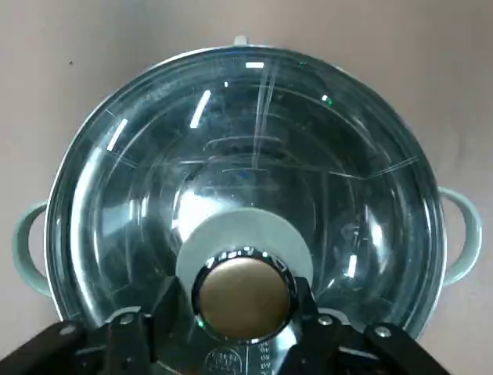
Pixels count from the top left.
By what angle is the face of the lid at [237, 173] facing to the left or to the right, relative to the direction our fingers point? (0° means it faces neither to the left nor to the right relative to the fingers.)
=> 1 degree left.
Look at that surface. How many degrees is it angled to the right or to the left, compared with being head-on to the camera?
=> 4 degrees left.
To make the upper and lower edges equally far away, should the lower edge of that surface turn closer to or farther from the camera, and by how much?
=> 0 degrees.
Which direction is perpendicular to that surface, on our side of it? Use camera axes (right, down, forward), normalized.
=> [-0.05, 0.05, -1.00]
